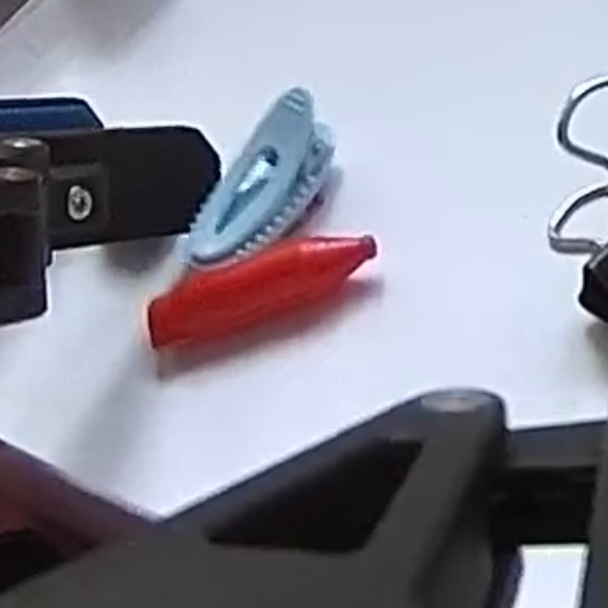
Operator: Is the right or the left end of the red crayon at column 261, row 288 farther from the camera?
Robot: the left end
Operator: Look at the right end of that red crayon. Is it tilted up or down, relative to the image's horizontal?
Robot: up
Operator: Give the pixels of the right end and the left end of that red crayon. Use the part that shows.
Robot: column 377, row 249 and column 145, row 327
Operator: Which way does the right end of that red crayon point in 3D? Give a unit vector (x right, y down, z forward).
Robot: [0.92, -0.32, -0.23]
